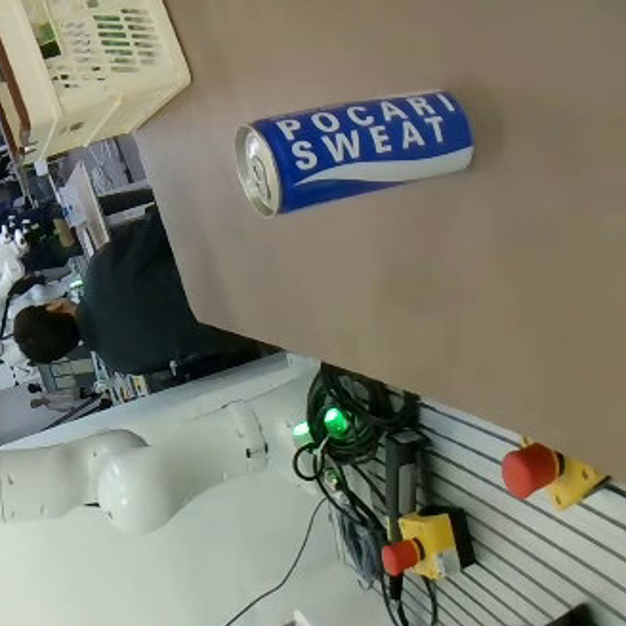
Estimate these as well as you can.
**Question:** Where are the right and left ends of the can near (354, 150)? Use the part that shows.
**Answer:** (469, 127) and (240, 178)

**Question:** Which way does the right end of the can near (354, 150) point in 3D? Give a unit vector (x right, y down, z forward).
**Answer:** [0.88, -0.29, 0.37]

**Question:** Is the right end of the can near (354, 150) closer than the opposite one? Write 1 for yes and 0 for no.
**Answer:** 0

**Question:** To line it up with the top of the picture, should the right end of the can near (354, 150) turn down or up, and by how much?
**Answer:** Turn it down by 12 degrees.

